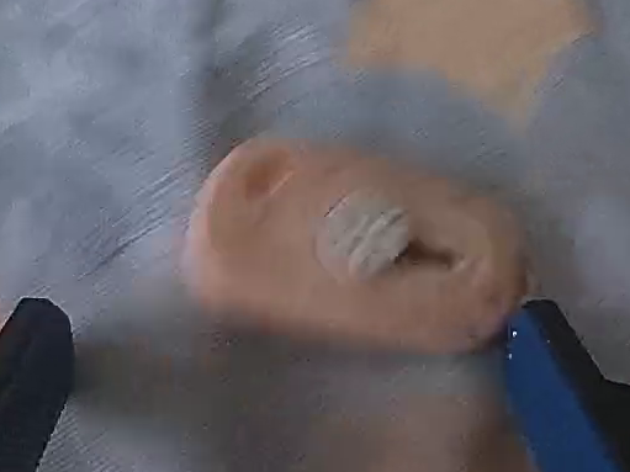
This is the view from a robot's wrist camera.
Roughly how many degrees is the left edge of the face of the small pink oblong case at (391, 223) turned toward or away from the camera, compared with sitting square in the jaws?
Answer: 5° away from the camera
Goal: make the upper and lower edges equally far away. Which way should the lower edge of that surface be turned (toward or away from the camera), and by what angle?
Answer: turn it 27° away from the camera
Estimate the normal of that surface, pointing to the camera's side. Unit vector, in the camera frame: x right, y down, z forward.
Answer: x=-0.03, y=-0.44, z=-0.90
